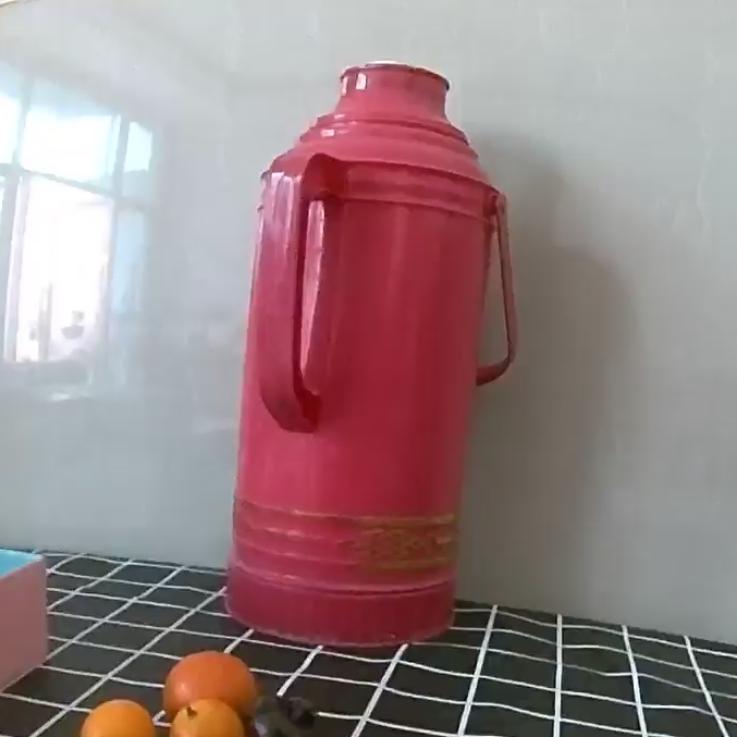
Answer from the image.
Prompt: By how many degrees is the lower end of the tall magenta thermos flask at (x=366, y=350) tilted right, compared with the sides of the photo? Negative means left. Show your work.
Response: Ends: lower (x=331, y=643); upper (x=411, y=66)
Result: -8

